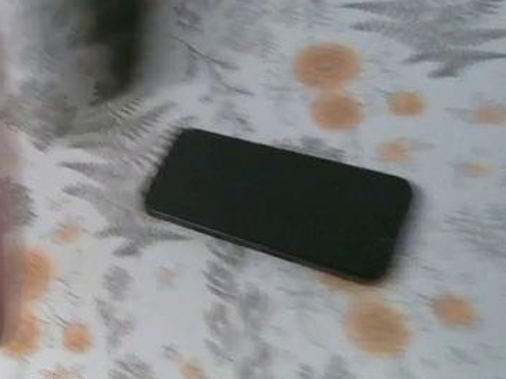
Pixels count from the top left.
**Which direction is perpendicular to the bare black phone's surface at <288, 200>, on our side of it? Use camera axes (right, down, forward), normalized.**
[0.00, -0.53, -0.85]

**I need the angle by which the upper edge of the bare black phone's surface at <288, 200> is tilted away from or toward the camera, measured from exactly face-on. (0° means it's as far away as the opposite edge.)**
Away from the camera by 31°.

